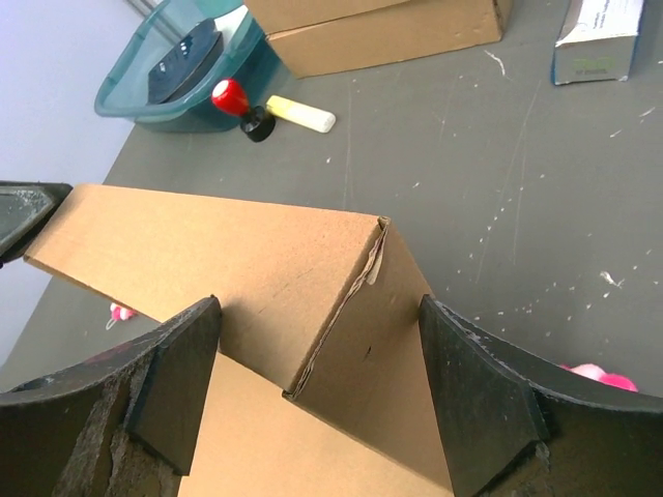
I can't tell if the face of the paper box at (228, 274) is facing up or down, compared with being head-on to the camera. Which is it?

Up.

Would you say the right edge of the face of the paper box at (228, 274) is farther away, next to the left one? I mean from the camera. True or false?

False.

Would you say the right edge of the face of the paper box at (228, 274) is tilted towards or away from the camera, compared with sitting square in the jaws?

Towards the camera.

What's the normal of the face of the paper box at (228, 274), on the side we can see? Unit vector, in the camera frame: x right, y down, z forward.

(-0.49, -0.48, -0.73)

